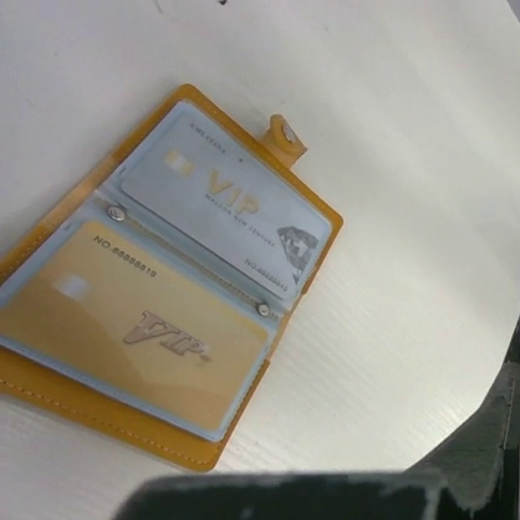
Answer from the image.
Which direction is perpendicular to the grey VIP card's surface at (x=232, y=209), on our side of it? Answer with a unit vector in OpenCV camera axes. [0.50, -0.26, -0.83]
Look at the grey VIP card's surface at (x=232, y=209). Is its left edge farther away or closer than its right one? Closer
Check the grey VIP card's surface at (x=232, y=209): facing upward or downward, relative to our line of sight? Upward
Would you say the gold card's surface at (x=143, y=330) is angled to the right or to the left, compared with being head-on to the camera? To the right
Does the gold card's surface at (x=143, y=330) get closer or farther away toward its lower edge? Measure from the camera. Closer
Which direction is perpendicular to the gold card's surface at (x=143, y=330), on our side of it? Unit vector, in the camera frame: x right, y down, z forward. [0.49, -0.28, -0.83]
